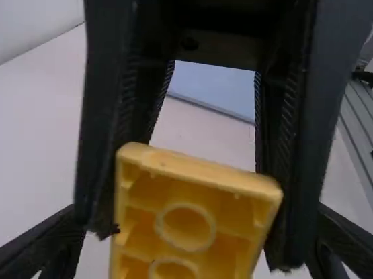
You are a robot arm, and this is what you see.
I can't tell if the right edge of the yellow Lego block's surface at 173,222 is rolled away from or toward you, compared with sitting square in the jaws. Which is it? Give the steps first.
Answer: Normal (right, down, forward): [-0.21, 0.40, -0.89]
Line between the fingertips: [1.00, -0.01, -0.02]
Result: Toward.
